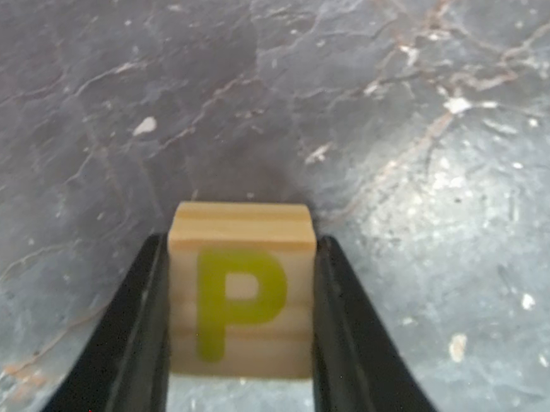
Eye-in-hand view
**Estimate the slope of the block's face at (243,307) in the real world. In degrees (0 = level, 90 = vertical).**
3 degrees

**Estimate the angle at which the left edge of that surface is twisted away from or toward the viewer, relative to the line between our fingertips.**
1 degree away

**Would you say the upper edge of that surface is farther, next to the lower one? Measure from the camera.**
Nope

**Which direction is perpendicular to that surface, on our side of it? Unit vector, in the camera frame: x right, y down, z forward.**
(0.05, 0.41, -0.91)

